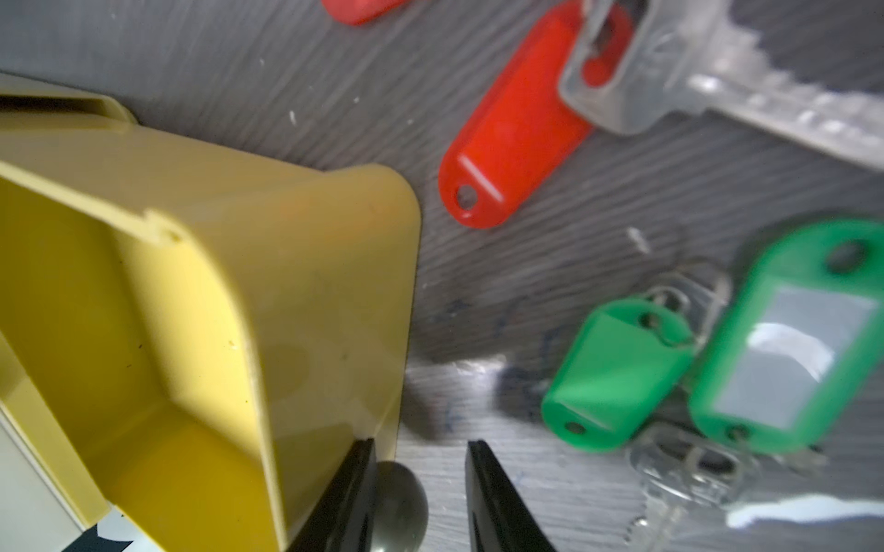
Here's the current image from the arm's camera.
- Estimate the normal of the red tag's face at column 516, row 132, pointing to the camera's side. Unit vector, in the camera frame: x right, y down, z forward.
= (-0.41, 0.37, -0.83)
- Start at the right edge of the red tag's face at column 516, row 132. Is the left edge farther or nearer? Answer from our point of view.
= farther
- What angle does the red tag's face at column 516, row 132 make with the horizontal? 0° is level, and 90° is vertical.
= 1°
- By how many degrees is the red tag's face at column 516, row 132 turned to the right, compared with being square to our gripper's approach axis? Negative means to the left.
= -26
